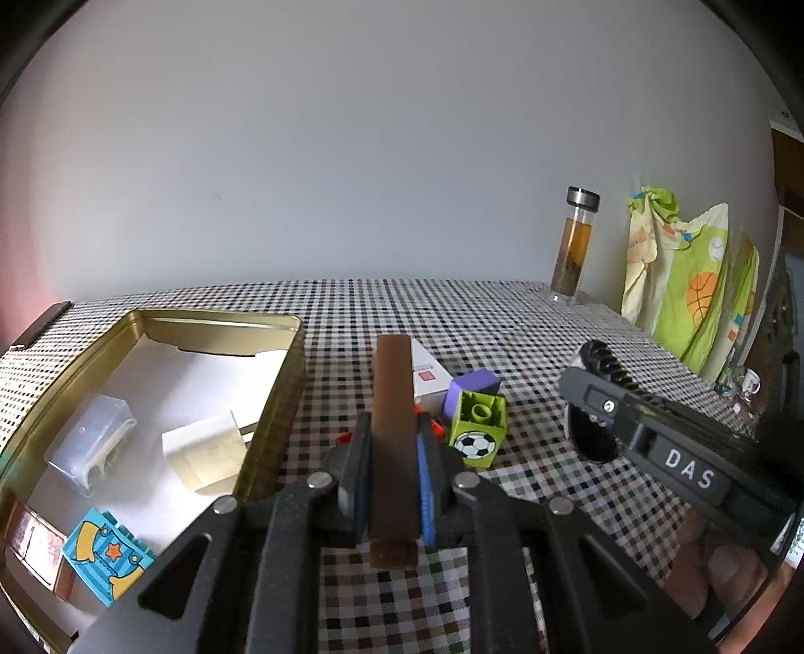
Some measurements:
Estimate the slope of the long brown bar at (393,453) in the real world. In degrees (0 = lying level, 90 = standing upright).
14°.
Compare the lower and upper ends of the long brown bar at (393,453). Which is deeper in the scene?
The upper end.
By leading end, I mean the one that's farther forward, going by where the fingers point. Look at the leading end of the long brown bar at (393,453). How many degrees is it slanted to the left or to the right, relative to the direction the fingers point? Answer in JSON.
{"direction": "none", "degrees": 0}
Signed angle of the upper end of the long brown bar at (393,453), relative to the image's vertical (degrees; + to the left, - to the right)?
0
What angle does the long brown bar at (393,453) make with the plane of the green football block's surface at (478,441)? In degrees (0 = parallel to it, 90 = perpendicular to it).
67°.
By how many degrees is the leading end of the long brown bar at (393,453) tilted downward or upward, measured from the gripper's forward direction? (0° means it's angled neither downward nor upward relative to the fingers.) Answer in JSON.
{"direction": "up", "degrees": 30}
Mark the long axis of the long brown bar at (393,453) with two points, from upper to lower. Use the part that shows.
(393,334) and (393,569)
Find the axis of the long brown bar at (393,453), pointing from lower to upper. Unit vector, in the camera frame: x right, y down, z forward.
[-0.02, -0.67, 0.74]
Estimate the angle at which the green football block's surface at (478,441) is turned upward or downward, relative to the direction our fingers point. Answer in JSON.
{"direction": "down", "degrees": 12}
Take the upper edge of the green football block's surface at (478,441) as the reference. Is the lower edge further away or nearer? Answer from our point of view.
Further away.
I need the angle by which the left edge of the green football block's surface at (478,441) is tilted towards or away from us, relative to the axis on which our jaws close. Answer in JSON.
{"direction": "away", "degrees": 14}
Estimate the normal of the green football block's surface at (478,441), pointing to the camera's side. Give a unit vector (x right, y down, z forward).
[-0.21, 0.39, -0.90]
